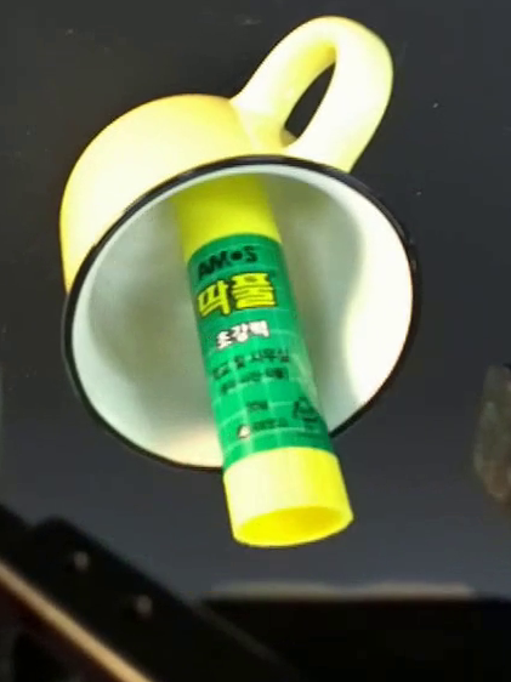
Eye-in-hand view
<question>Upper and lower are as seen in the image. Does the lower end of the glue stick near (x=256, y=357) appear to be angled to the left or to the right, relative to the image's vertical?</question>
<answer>right</answer>
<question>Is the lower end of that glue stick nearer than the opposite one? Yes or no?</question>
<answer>yes</answer>
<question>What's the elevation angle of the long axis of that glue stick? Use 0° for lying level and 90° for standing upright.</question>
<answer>57 degrees</answer>
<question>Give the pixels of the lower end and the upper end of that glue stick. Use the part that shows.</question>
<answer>(x=297, y=544) and (x=217, y=178)</answer>
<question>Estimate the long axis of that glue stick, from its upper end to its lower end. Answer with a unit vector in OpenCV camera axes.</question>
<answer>[0.19, 0.89, -0.43]</answer>
